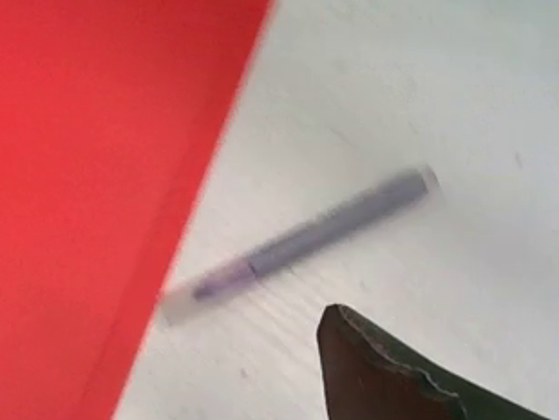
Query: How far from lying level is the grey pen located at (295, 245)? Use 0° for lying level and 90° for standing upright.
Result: 2°.
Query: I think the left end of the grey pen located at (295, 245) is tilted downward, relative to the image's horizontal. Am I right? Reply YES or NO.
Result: YES
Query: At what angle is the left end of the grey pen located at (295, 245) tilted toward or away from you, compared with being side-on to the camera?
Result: Toward me by 8°.
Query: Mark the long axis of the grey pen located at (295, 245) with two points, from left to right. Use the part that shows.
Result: (163, 313) and (434, 174)
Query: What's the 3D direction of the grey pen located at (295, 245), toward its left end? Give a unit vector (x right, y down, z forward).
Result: (-0.88, 0.45, -0.14)
